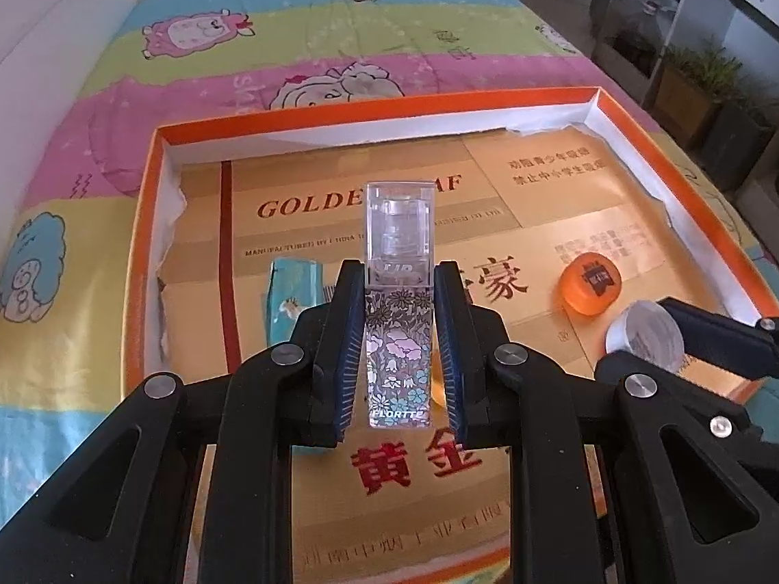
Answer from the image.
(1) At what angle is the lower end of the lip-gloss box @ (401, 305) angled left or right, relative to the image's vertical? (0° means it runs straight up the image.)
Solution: 1° left
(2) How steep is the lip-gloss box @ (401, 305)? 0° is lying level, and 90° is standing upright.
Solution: 18°
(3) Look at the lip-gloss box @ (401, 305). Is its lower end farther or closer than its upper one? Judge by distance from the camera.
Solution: closer
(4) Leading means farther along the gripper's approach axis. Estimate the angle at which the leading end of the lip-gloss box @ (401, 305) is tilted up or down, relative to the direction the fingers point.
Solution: 45° up
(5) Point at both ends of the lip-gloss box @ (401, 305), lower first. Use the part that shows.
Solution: (399, 429) and (403, 181)
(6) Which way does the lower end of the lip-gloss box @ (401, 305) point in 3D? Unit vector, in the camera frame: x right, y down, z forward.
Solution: x=-0.02, y=0.98, z=-0.22
